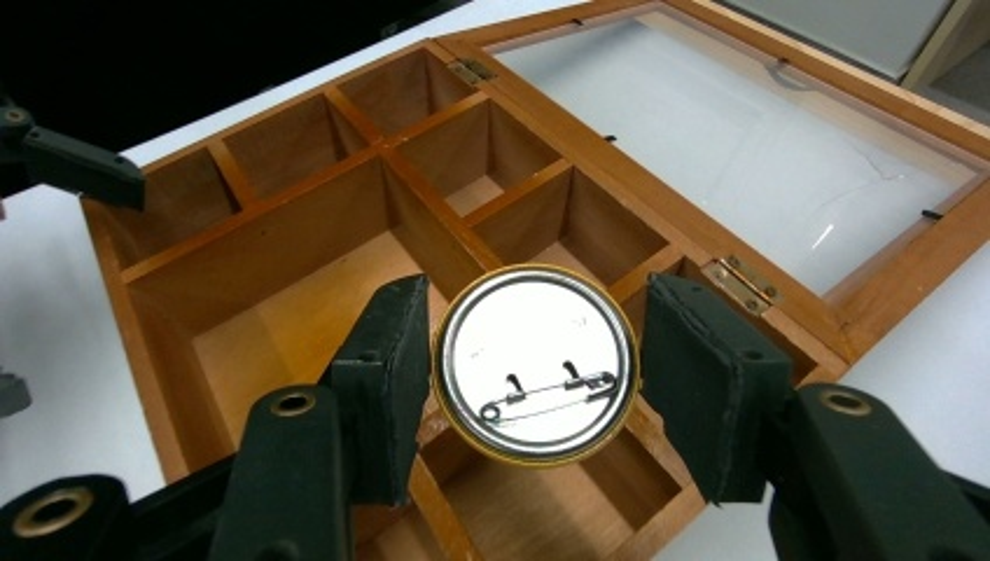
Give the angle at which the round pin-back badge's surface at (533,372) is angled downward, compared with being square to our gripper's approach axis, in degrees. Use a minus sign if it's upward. -40
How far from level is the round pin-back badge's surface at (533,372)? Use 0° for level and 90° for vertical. 12°
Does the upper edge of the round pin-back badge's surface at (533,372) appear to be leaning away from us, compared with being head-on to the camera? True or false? True
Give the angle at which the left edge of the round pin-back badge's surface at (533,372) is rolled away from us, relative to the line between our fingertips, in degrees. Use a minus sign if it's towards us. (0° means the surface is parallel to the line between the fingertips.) 1
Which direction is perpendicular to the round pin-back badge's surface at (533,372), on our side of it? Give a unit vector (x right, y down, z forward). (-0.01, -0.39, -0.92)
